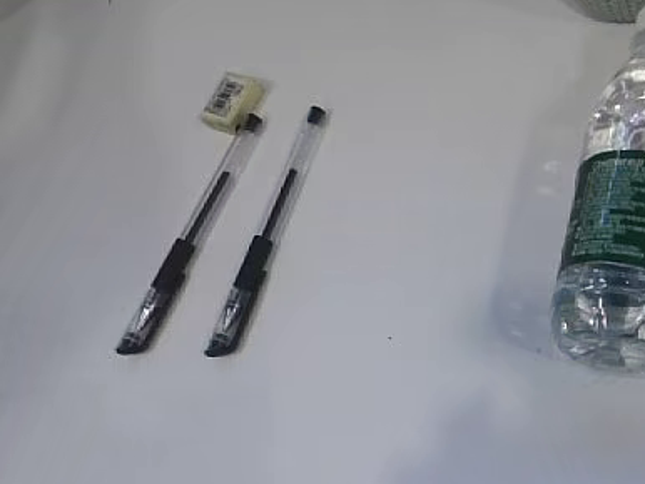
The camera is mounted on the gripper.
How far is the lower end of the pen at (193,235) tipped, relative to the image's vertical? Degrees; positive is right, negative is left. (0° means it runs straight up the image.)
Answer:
-29
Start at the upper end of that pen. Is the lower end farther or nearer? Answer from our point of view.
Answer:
Nearer.
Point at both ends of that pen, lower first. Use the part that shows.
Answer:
(125,356) and (258,117)
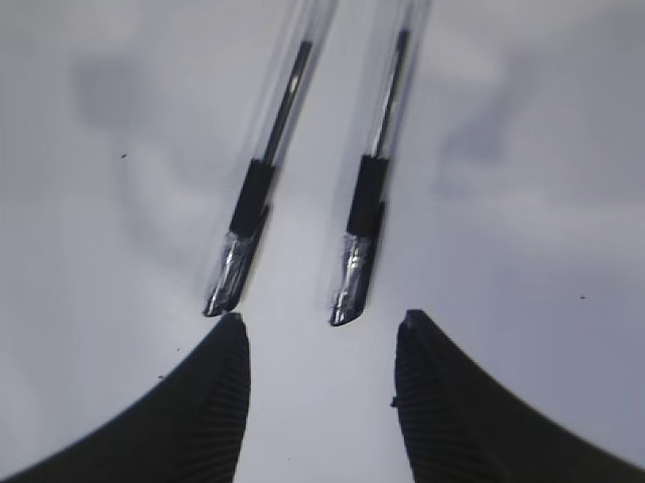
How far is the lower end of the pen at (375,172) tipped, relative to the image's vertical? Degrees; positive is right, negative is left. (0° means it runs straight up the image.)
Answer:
-12
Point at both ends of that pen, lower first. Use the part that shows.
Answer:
(342,327) and (411,1)
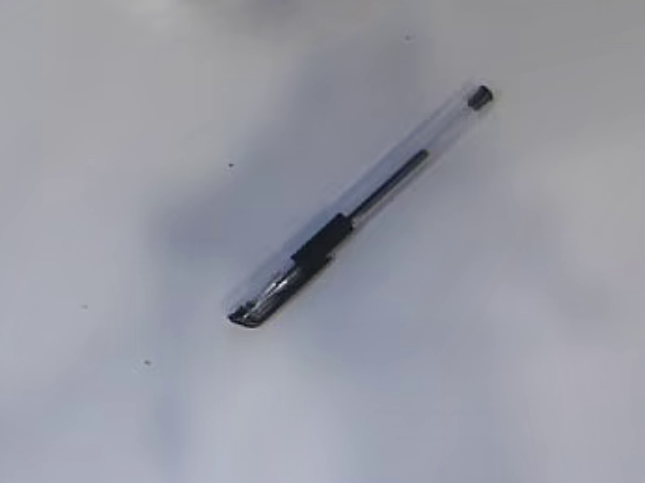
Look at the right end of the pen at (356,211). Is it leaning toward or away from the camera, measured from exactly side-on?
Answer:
Away from the camera.
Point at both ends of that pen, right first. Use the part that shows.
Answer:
(484,84) and (238,328)
